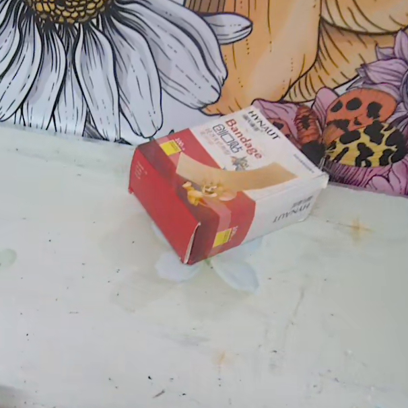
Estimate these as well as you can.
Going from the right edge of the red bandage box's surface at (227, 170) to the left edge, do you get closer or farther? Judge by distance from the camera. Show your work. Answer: Normal (right, down, forward): [0.23, -0.74, -0.64]
Result: Closer
